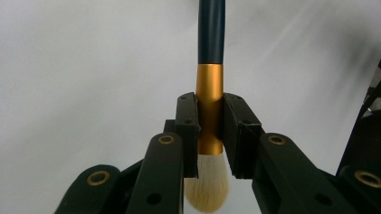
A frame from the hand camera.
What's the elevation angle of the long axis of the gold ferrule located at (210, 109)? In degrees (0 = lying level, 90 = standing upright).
23 degrees

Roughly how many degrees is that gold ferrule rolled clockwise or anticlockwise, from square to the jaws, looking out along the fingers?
anticlockwise by 3 degrees

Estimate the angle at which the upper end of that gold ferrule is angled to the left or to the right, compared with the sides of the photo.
to the left by 1 degree

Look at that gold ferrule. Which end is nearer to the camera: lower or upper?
the upper end

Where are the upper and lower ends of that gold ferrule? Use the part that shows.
(209, 64) and (211, 154)

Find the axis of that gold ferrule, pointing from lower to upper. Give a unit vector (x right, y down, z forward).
(-0.04, -0.98, -0.18)

